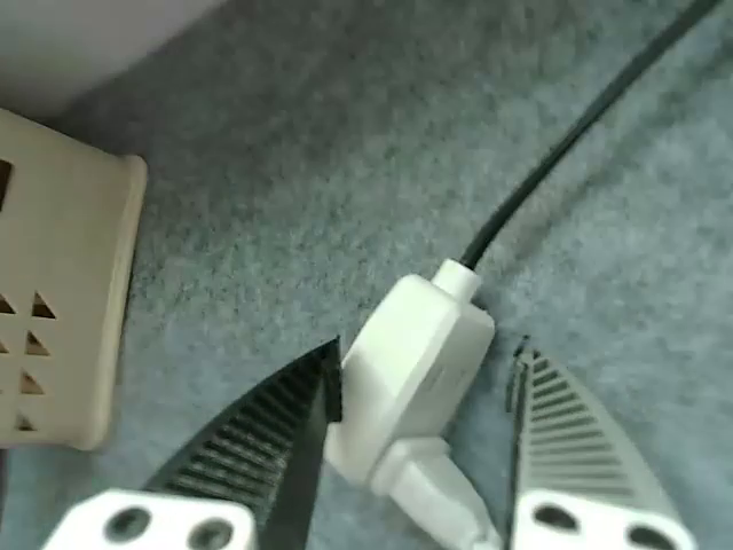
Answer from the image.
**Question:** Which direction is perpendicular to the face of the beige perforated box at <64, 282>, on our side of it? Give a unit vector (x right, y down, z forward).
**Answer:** x=0.84, y=0.01, z=-0.55

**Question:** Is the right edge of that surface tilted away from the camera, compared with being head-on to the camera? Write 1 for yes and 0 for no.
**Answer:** 1

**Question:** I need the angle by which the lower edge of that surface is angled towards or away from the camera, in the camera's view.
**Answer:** 1 deg away.

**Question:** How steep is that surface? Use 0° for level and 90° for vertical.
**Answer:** 86 deg.

